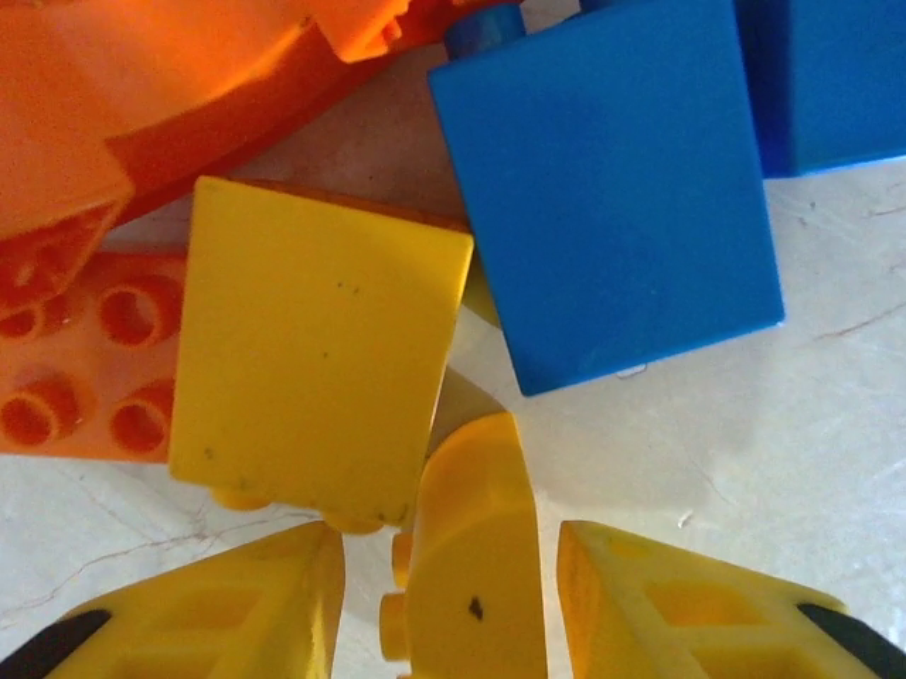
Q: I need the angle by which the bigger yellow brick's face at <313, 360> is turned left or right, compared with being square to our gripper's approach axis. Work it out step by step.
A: Normal (right, down, forward): (-0.02, 0.26, -0.97)
Fingers: (-0.02, -0.44, 0.90)
Result: 2 degrees left
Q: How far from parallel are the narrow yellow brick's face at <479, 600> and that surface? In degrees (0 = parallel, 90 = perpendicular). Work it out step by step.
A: Normal (right, down, forward): (-0.01, 0.17, -0.98)
Other normal: (-0.02, 0.26, -0.97)
Result: 5 degrees
